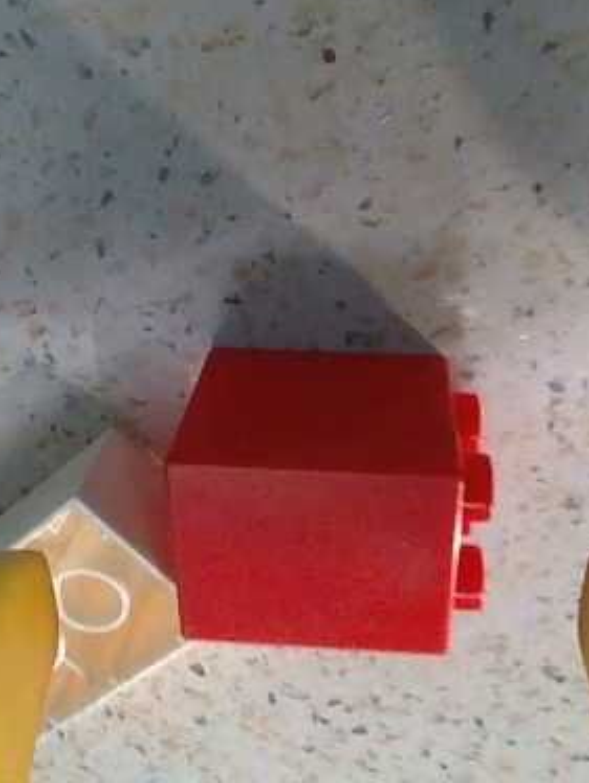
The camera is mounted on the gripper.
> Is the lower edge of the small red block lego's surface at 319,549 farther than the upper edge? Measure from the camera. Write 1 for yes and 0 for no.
1
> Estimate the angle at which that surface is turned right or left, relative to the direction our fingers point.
5 degrees left
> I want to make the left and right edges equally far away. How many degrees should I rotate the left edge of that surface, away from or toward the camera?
turn it 5 degrees toward the camera
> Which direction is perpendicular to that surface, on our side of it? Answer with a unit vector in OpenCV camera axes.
(-0.10, 0.48, -0.87)
